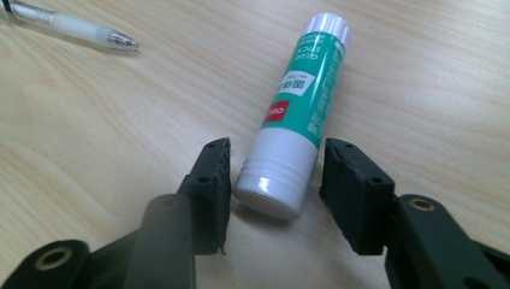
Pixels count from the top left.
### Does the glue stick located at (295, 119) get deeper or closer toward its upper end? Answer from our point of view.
deeper

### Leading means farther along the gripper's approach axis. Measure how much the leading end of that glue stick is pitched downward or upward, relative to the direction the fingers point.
45 deg up

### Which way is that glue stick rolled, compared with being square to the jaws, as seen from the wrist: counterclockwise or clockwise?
CW

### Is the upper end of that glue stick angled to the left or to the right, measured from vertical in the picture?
right

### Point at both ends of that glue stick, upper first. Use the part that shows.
(330, 13) and (263, 213)

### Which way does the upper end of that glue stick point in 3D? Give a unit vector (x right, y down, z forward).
x=0.33, y=-0.83, z=0.44

